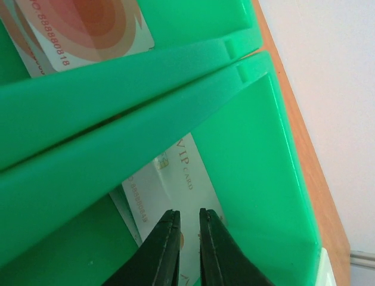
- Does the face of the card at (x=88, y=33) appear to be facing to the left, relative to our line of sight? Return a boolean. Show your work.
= Normal (right, down, forward): x=0.74, y=-0.11, z=-0.67
Result: False
